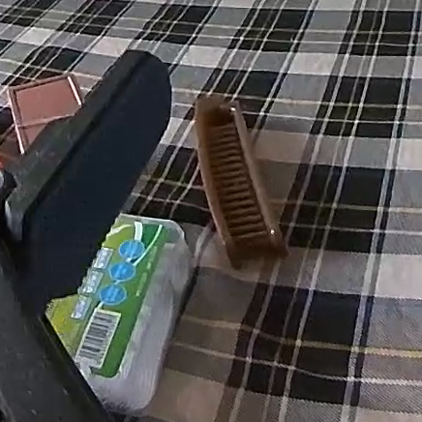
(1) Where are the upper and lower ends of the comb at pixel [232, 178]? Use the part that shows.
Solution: [211, 93] and [256, 263]
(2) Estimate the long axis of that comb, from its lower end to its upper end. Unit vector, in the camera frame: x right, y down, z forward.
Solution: [-0.13, -0.71, 0.69]
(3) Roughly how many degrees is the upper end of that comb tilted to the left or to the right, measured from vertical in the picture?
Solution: Left by 15°
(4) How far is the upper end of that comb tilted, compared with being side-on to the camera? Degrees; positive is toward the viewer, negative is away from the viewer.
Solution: -48
